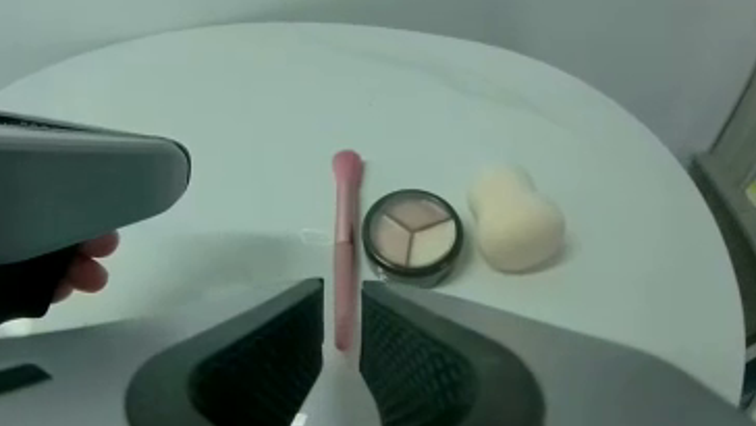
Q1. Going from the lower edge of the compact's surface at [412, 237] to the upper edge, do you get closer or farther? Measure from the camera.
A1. Farther

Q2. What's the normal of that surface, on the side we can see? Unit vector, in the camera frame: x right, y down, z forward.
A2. x=-0.03, y=-0.49, z=-0.87

